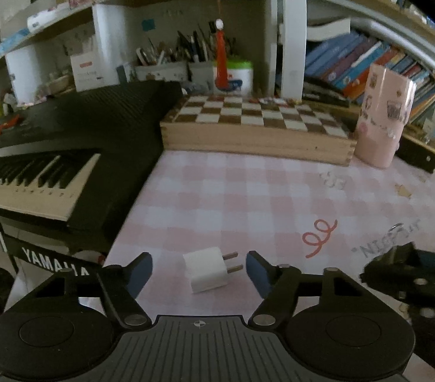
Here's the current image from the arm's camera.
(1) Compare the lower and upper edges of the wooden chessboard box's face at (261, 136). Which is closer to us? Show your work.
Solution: Normal (right, down, forward): x=-0.12, y=0.56, z=-0.82
Result: the upper edge
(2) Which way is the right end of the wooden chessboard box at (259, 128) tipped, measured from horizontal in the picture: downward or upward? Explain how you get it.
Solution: Ends: right (355, 148); left (160, 119)
Result: downward
